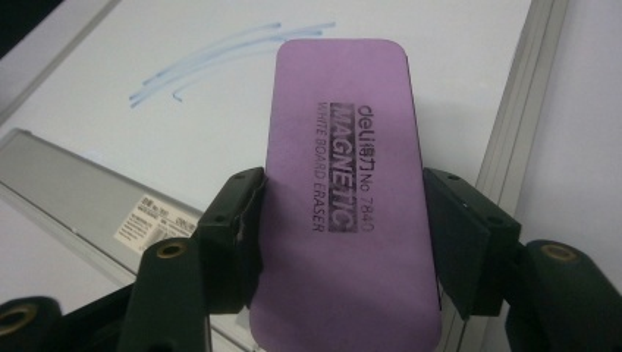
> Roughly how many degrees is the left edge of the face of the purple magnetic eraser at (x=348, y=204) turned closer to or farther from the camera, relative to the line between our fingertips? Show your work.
Normal (right, down, forward): [-0.06, -0.38, -0.92]
Line between the fingertips: [1.00, 0.01, 0.01]
Result: farther from the camera by 4°
